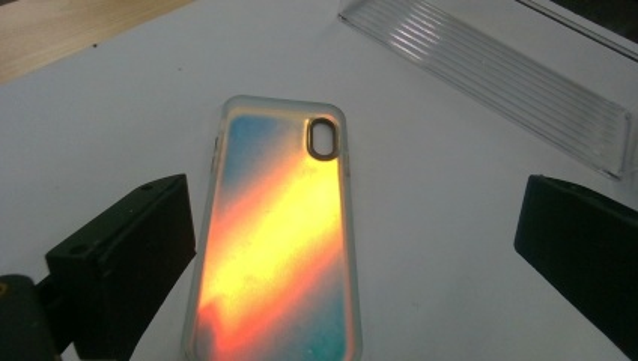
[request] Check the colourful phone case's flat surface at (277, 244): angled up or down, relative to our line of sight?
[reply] up
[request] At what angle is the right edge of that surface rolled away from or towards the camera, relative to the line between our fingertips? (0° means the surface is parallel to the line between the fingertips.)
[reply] away from the camera by 10°
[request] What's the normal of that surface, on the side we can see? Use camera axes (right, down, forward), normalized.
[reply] [0.17, -0.51, -0.84]
